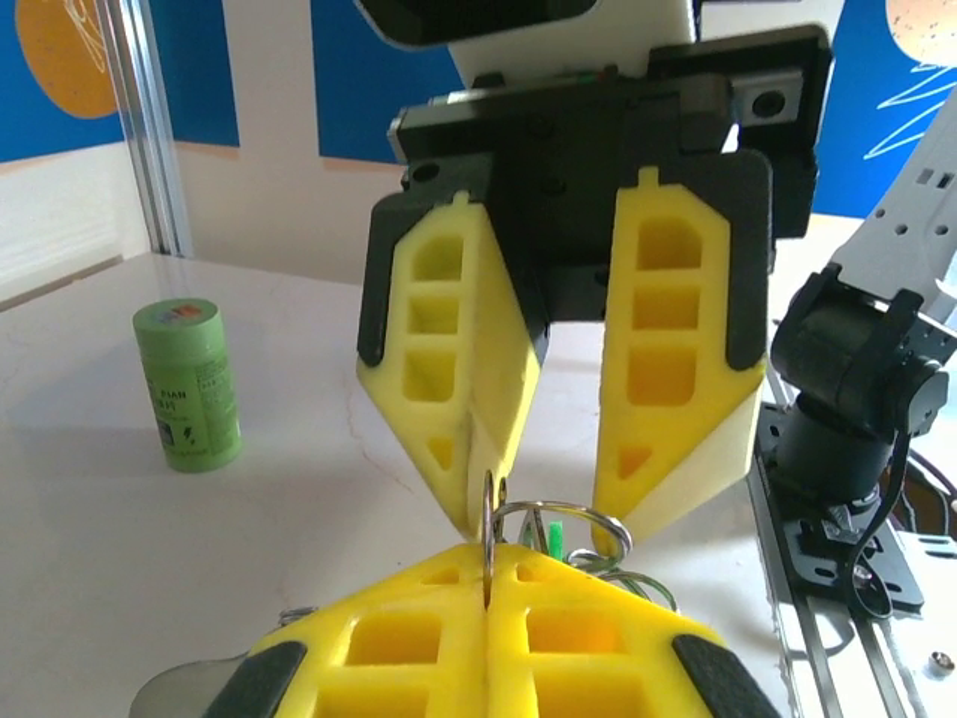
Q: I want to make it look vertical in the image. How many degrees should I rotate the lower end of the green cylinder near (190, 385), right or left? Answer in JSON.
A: {"turn": "left", "degrees": 9}
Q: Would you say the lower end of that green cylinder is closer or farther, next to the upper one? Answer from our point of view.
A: Farther.
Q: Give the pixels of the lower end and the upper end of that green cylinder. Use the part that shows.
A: (203, 471) and (176, 299)
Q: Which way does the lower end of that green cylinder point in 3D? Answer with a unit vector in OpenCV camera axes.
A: x=-0.08, y=0.89, z=0.44
